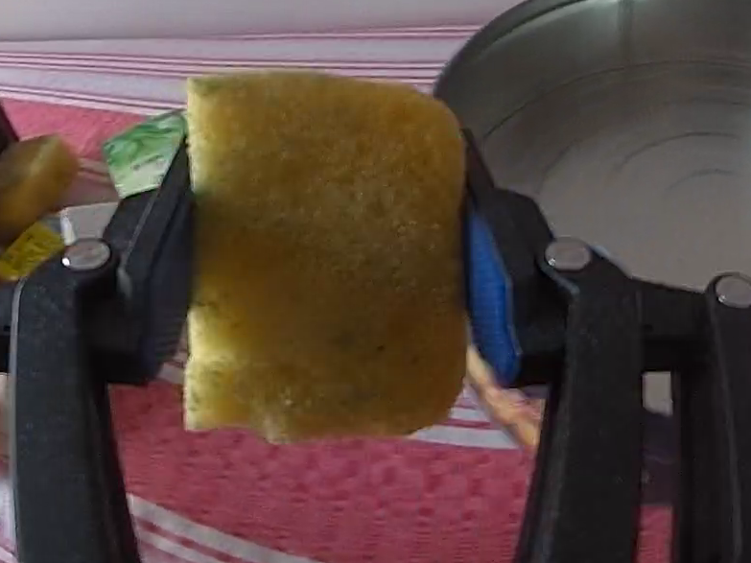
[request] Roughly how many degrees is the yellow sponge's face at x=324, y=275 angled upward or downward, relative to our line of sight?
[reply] Down by 7°
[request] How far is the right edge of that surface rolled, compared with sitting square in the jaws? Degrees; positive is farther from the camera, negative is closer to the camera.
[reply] 1
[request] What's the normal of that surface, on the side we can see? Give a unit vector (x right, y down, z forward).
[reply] (0.11, 0.12, -0.99)
